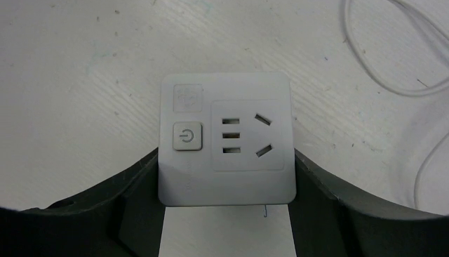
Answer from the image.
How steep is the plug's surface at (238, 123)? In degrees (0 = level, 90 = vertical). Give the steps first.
Normal (right, down, forward): (-0.02, -0.07, -1.00)
Up: (-0.07, 0.09, -0.99)
Result: 10 deg

